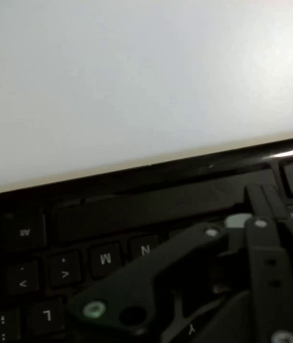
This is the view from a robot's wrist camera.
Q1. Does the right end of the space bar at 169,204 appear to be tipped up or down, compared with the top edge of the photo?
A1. Up

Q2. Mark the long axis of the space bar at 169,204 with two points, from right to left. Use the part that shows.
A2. 275,180 and 56,229

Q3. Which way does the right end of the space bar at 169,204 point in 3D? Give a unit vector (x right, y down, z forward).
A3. [0.98, -0.21, -0.02]

